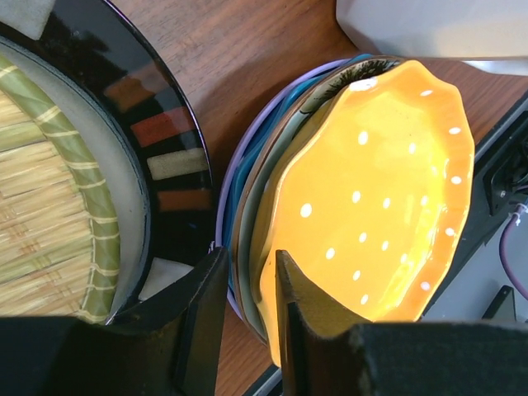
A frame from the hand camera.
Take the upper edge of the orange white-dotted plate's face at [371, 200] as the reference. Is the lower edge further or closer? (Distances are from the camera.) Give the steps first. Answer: Normal (right, down, forward): x=0.54, y=0.27, z=-0.80
Result: further
